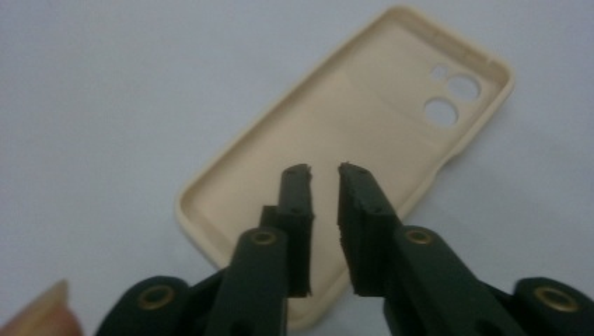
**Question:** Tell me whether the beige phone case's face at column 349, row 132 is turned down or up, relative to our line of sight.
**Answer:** Up

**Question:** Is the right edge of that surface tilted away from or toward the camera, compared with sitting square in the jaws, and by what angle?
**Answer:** Toward by 3°

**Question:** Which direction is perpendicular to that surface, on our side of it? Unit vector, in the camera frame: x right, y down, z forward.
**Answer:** x=-0.04, y=-0.39, z=-0.92

